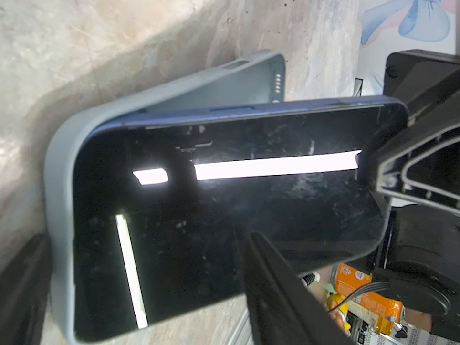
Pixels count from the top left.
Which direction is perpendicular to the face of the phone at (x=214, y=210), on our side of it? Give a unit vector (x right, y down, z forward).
(0.58, 0.41, -0.71)
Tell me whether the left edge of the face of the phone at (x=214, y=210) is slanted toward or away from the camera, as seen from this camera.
toward
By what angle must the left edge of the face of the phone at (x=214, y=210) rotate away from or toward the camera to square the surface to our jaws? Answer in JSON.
{"turn": "away", "degrees": 22}
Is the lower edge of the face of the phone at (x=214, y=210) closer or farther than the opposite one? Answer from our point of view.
farther
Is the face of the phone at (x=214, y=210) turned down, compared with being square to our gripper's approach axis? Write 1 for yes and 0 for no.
0
